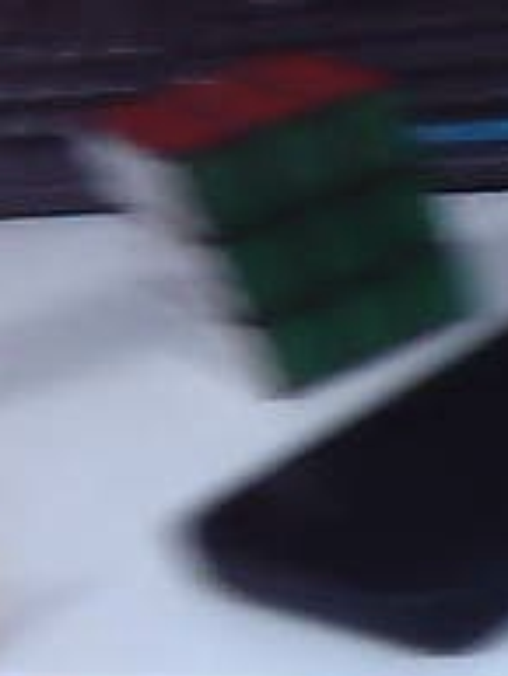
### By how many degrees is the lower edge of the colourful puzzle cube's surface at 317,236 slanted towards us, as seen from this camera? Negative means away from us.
-10

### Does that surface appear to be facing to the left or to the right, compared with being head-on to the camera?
right

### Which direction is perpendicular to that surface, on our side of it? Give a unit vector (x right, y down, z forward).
[0.36, 0.20, -0.91]

